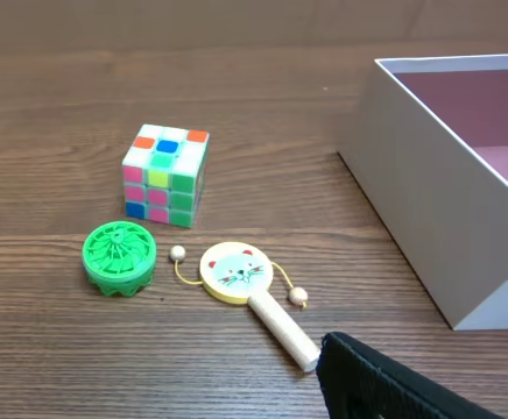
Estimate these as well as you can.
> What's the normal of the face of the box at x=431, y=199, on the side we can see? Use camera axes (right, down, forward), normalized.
(-0.97, 0.04, -0.24)
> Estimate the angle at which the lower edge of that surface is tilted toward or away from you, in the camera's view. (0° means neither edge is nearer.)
3° away from me.
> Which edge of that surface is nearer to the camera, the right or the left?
The right edge.
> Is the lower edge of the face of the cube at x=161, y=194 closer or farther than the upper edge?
Farther.
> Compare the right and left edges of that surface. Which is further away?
The left edge.
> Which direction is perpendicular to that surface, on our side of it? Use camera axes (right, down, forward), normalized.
(-0.09, 0.68, -0.73)
